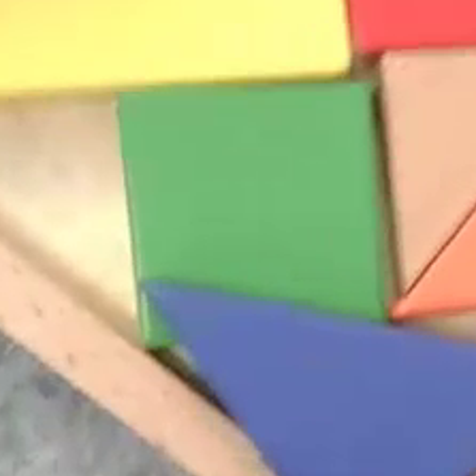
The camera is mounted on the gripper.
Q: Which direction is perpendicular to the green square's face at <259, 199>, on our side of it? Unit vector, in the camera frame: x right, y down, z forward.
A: (0.02, -0.08, -1.00)
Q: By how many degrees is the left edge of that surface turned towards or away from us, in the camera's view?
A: Towards us by 3°.
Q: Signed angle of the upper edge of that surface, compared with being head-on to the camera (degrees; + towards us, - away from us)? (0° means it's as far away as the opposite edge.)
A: -7
